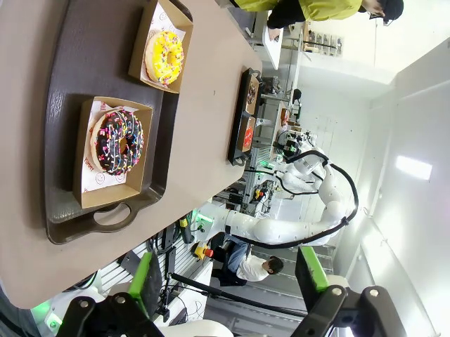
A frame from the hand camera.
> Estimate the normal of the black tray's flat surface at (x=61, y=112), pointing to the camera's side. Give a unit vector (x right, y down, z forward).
(0.93, 0.22, -0.30)
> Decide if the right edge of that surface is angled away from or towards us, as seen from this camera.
Away from us.
